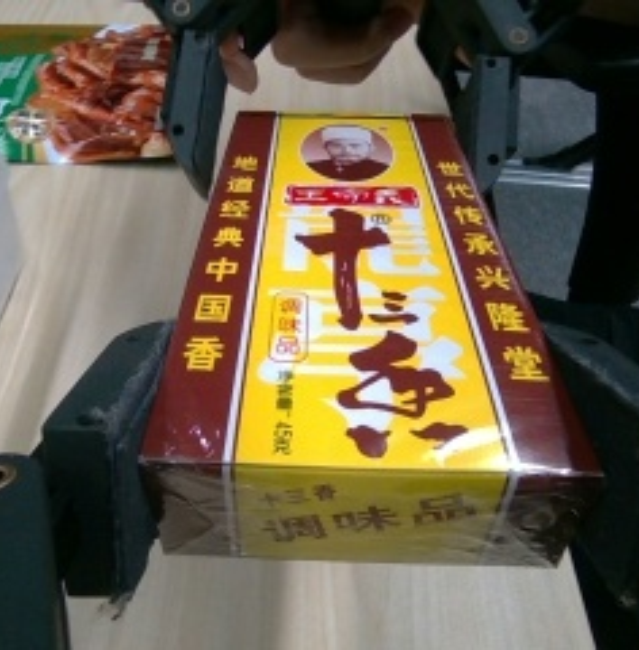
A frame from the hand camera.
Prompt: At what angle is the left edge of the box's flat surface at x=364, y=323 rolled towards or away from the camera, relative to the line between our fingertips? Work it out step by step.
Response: Normal (right, down, forward): x=0.04, y=-0.73, z=-0.68
Line between the fingertips: x=1.00, y=0.00, z=0.03
Result: 1 degree towards the camera.

